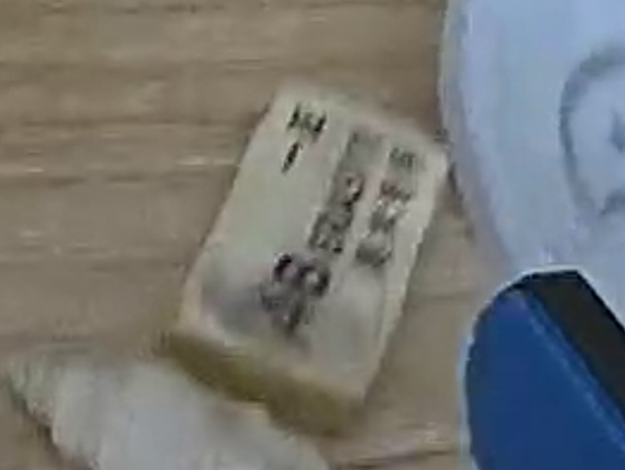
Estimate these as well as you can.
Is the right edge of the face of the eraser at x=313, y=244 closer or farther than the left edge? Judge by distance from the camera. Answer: Farther
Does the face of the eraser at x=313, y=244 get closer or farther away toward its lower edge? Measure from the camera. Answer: Closer
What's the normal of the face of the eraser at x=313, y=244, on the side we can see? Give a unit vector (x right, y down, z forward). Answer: x=0.29, y=-0.47, z=-0.83
